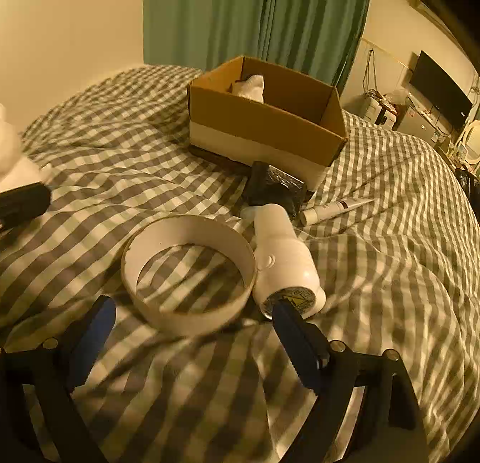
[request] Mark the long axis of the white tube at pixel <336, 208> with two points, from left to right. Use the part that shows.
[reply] <299, 219> and <372, 197>
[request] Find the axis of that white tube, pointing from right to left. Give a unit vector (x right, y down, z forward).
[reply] (-0.96, 0.27, -0.10)
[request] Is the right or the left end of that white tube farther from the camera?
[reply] The right end
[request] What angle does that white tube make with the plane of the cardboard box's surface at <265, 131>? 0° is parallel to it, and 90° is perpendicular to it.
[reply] 38 deg
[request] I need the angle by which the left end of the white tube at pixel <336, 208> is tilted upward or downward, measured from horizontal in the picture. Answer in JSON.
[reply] {"direction": "down", "degrees": 17}
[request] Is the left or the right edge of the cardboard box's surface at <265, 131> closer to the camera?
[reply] The right edge
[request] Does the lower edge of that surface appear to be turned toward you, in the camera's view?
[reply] Nope
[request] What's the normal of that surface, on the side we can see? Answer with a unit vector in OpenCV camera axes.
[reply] (-0.37, 0.74, -0.56)
